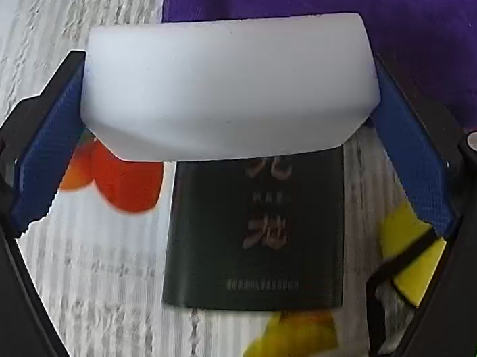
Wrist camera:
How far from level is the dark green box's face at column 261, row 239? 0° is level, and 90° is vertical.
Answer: 0 deg.
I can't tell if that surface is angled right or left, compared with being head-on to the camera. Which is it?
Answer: Right.
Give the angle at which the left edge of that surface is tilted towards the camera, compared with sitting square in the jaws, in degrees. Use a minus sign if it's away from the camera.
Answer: 7
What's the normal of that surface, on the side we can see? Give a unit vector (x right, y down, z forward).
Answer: x=0.15, y=-0.14, z=-0.98
